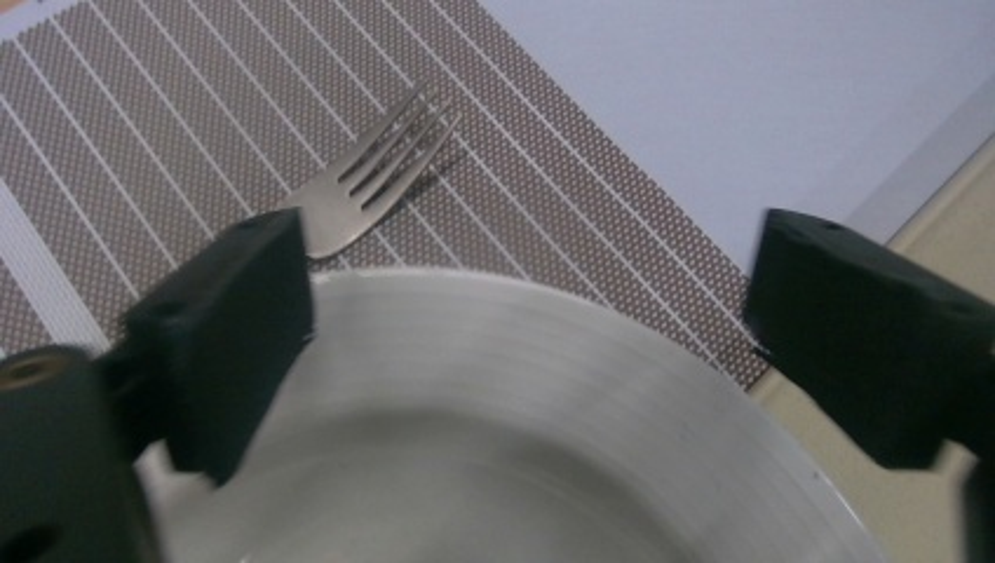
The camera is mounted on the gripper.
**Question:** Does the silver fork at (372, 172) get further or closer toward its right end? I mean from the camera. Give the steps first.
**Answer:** Ends: right (446, 100); left (298, 246)
Axis, left to right (right, down, forward): (0.63, -0.73, 0.24)
Result: Further

